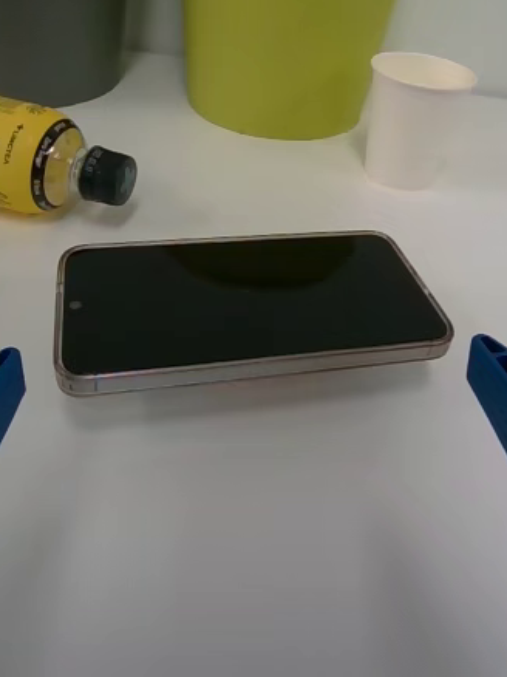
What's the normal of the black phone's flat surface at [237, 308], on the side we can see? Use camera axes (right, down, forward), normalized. x=0.11, y=-0.70, z=-0.71
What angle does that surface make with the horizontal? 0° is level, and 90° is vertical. 1°
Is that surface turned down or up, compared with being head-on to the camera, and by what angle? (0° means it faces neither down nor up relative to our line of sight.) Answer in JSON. {"direction": "up", "degrees": 47}
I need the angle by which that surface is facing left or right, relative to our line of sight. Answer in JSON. {"direction": "right", "degrees": 8}
